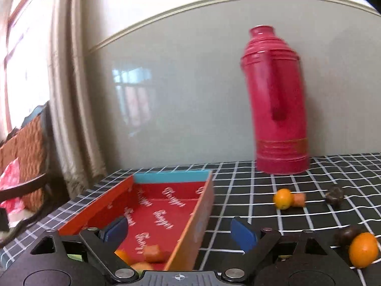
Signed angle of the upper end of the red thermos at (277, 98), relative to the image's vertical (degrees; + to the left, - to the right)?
10

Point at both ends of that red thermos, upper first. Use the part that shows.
(259, 25) and (284, 174)

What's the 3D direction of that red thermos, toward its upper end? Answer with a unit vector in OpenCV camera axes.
[-0.20, -0.96, -0.18]

